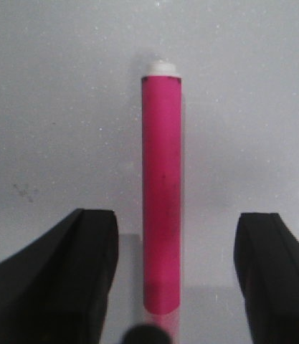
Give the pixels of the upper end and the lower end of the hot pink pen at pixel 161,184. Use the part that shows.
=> 159,61 and 163,315
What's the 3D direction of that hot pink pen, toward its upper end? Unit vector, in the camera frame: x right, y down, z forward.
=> x=-0.02, y=-0.98, z=-0.19
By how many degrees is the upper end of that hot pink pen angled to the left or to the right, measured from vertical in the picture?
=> 1° left.
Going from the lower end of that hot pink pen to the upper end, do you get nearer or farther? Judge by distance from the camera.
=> Nearer.
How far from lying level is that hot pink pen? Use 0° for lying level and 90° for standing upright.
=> 3°.
